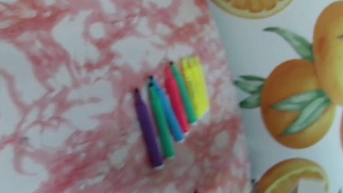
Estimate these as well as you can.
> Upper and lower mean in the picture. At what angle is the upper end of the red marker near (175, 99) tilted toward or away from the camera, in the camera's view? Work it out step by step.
Ends: upper (165, 66); lower (185, 132)
Axis, lower to upper (right, down, forward): (-0.31, -0.95, 0.00)
Result: Toward by 1°.
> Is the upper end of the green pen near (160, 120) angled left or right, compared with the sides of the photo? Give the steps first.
Ends: upper (149, 83); lower (169, 157)
Result: Left.
